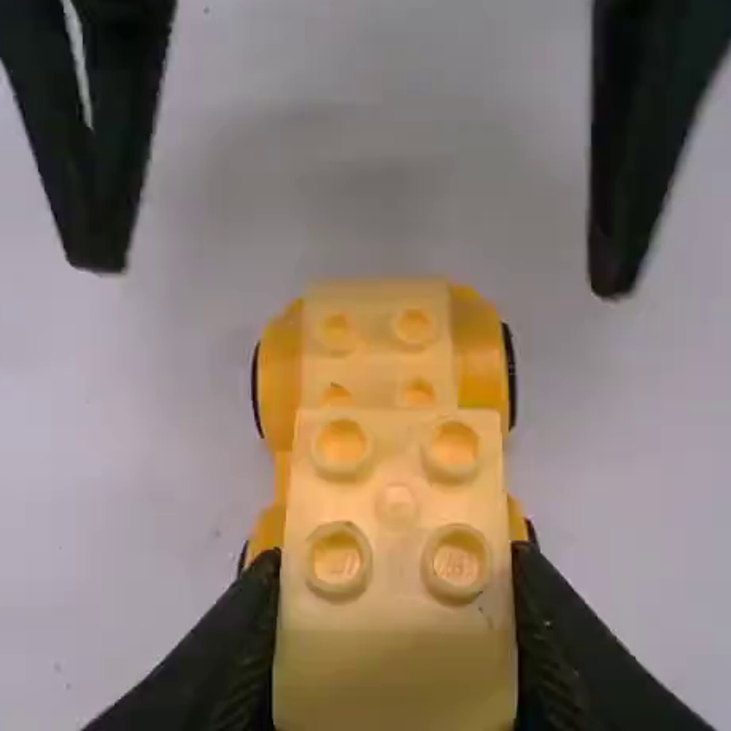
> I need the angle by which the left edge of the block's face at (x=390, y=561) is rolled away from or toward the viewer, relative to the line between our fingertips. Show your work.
Normal (right, down, forward): x=-0.05, y=-0.47, z=-0.88
Line between the fingertips: x=1.00, y=-0.01, z=-0.05
Result: 0 deg.
